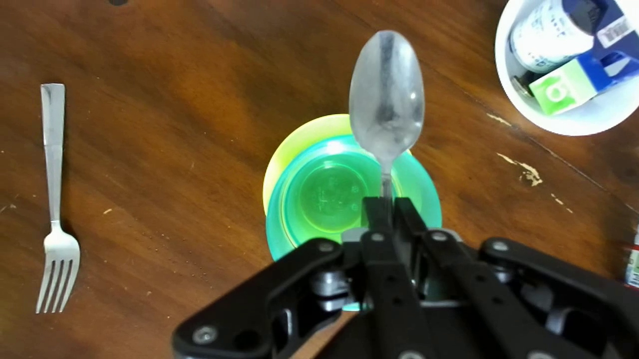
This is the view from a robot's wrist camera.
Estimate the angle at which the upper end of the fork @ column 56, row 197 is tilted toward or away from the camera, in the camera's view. Toward by 3°.
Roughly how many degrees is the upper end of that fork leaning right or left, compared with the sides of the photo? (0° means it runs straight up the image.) Left by 3°.
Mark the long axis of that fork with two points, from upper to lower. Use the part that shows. column 49, row 82 and column 62, row 311
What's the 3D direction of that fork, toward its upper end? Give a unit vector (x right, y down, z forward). (-0.03, -1.00, -0.03)
